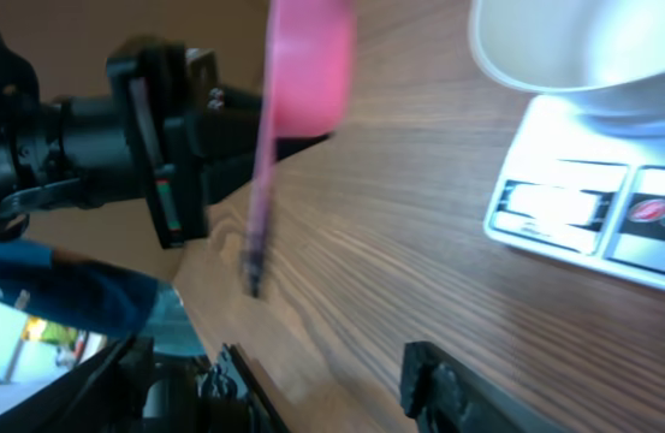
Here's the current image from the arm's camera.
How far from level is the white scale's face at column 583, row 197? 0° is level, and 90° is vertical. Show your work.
Normal (right, down, forward): [-0.78, -0.22, -0.58]
Up: [-0.75, -0.32, -0.58]
Result: 6 degrees.
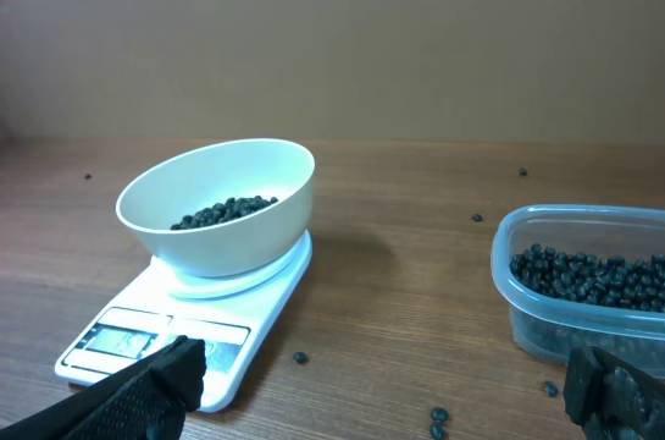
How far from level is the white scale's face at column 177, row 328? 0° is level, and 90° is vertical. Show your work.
Normal (right, down, forward): [-0.19, -0.76, -0.62]
Up: [-0.16, -0.82, -0.55]
Result: 6 degrees.
